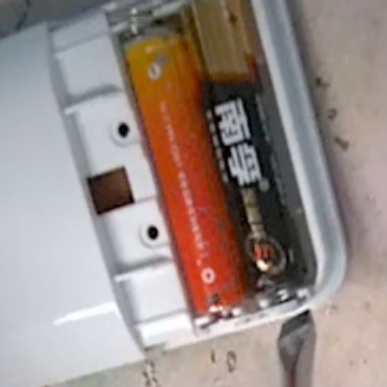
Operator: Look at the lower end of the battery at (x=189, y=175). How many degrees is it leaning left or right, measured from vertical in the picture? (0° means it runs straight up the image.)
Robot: 15° right
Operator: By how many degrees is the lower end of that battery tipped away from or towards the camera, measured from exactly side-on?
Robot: 2° towards the camera
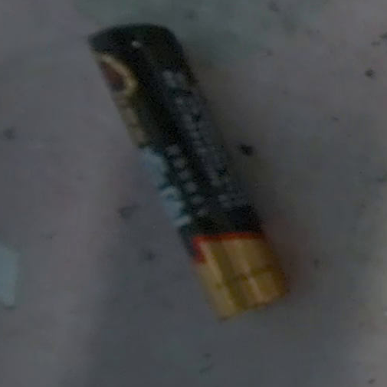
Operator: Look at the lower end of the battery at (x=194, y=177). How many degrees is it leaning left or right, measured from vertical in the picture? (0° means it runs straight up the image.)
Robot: 24° right
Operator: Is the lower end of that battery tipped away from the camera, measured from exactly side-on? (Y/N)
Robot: N
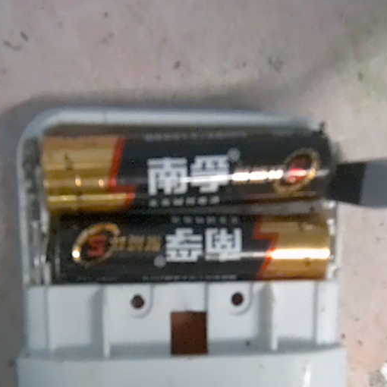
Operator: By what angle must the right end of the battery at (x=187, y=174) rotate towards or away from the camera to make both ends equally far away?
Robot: turn it 8° towards the camera
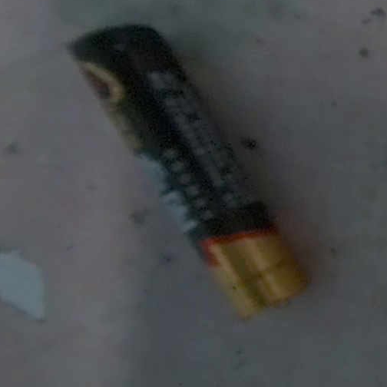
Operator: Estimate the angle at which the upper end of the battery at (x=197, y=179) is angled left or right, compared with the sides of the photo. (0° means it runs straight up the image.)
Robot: 31° left
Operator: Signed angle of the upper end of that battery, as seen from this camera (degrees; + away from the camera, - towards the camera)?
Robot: 13
